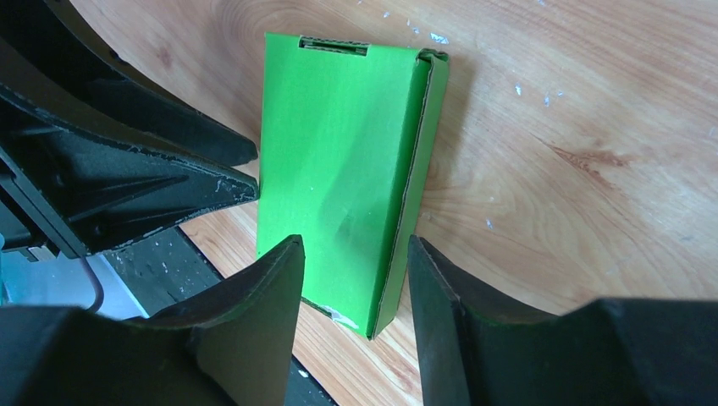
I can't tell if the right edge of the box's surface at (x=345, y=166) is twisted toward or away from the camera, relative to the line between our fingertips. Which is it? Toward.
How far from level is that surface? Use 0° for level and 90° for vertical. 2 degrees.
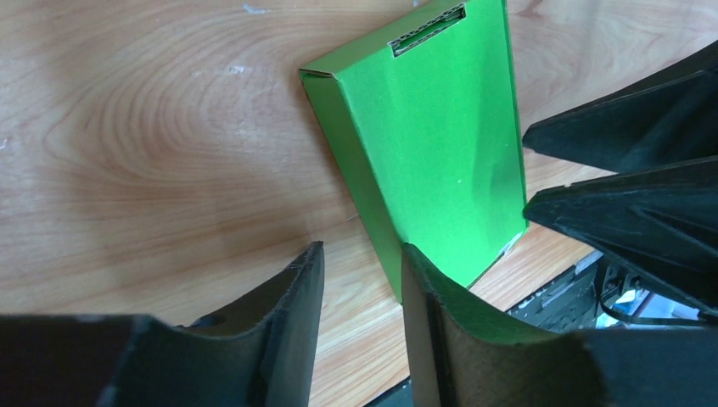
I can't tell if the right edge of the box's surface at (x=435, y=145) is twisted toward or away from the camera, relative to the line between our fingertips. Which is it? Away.
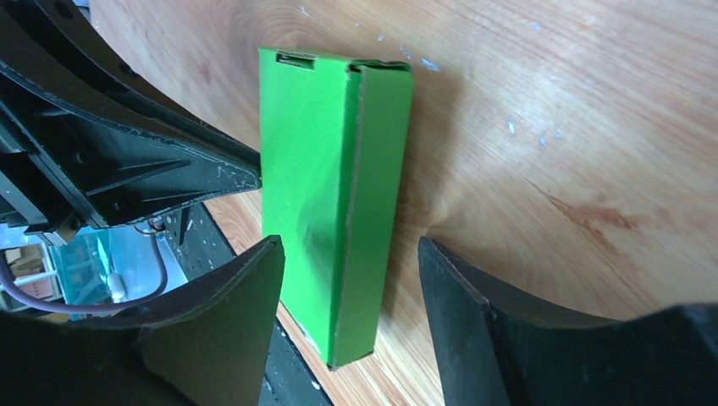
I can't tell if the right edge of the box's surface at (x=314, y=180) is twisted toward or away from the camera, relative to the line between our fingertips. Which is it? Toward.
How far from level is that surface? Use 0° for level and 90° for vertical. 9 degrees.
